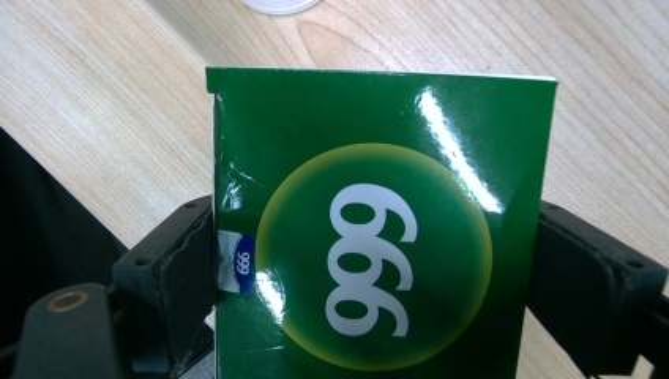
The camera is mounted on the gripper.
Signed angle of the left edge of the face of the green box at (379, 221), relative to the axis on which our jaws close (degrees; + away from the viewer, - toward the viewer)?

3

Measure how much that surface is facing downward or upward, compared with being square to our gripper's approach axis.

10° up

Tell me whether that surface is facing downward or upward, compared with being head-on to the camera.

Down

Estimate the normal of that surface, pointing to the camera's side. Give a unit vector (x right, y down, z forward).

(-0.04, 0.14, -0.99)

